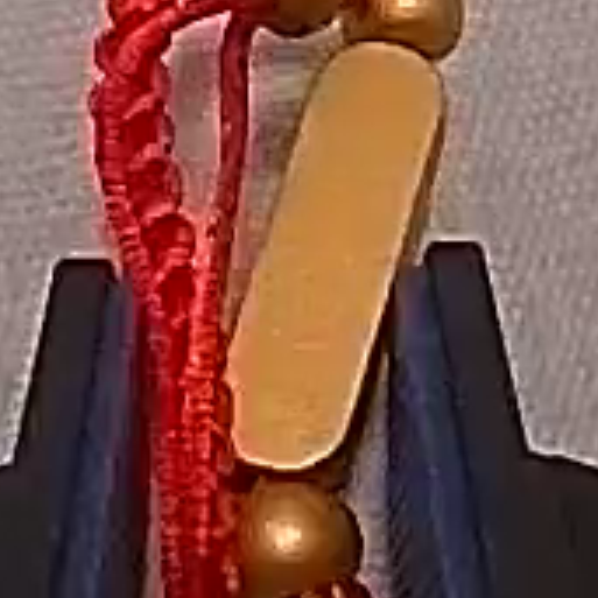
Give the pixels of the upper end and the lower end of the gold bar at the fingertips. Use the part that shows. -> (396, 46) and (268, 473)
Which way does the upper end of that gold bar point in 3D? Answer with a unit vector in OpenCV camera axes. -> (0.26, -0.85, 0.46)
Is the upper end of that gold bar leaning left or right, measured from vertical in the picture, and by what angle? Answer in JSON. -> {"direction": "right", "degrees": 17}
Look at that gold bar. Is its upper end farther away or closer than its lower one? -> Farther away.
